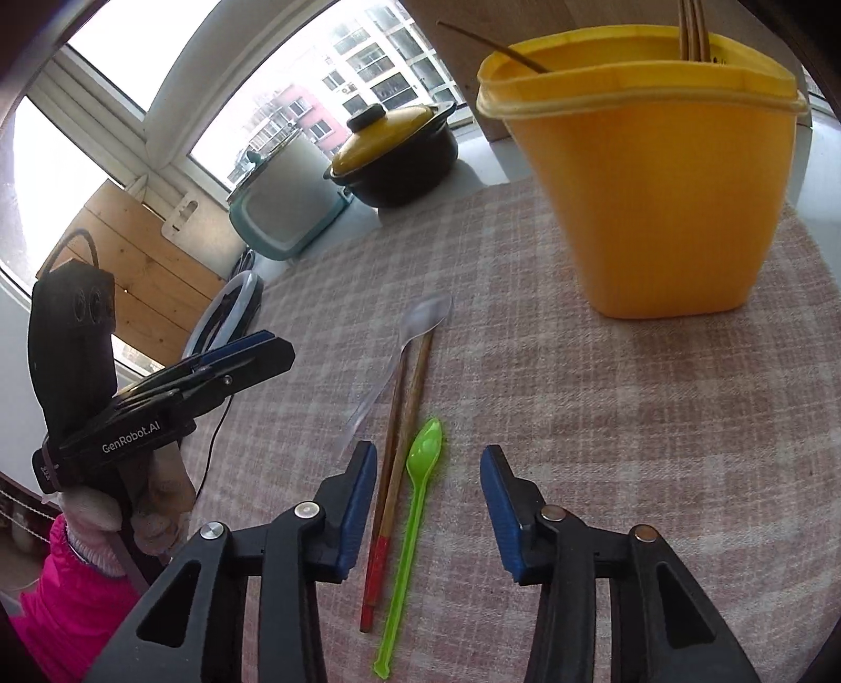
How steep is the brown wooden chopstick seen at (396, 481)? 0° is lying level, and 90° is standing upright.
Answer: 2 degrees
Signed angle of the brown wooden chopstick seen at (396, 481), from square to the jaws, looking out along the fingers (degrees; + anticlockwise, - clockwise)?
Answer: -14
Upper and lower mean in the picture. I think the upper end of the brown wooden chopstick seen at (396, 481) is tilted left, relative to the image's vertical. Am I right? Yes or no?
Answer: No
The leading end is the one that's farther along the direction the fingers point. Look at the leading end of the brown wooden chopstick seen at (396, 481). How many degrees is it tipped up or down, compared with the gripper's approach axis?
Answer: 49 degrees up
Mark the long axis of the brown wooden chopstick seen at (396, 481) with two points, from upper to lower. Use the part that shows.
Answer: (429, 328) and (363, 631)
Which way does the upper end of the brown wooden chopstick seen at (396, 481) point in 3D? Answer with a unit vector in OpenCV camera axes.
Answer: (0.19, -0.85, 0.50)
